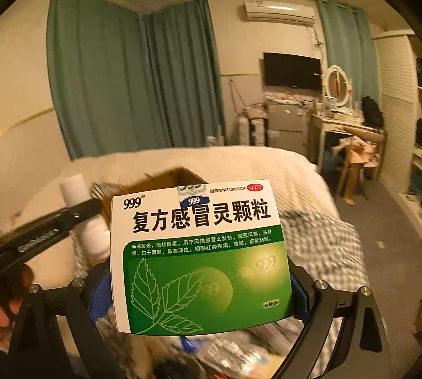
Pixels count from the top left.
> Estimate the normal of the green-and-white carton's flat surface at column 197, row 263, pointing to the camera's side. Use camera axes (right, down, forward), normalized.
[0.03, -0.44, -0.90]
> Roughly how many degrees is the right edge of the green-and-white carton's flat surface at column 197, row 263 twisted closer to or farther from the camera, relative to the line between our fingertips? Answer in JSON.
{"direction": "closer", "degrees": 2}
